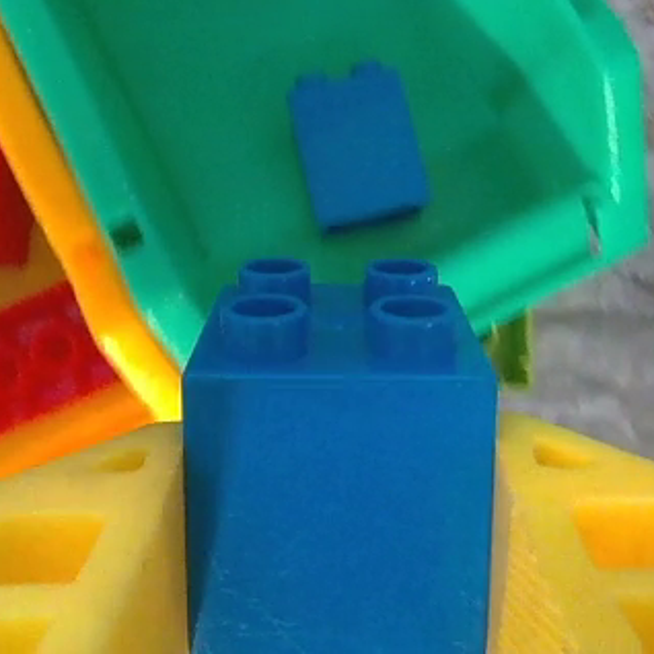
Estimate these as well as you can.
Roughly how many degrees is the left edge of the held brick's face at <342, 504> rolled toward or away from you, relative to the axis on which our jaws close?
toward by 1°
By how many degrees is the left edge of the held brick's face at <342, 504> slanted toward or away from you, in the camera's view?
toward by 2°
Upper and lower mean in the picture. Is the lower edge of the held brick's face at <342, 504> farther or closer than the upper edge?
farther
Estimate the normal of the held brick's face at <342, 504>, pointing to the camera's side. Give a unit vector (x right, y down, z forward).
x=0.01, y=0.28, z=-0.96
